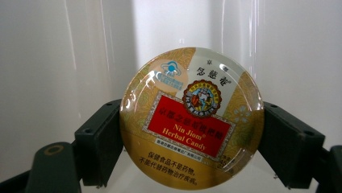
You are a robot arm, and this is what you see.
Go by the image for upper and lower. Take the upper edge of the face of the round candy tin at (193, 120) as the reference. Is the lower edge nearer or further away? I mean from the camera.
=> Further away.
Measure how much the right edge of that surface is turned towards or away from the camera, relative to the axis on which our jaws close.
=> 3° towards.
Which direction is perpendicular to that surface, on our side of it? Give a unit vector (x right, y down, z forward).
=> [-0.04, 0.12, -0.99]
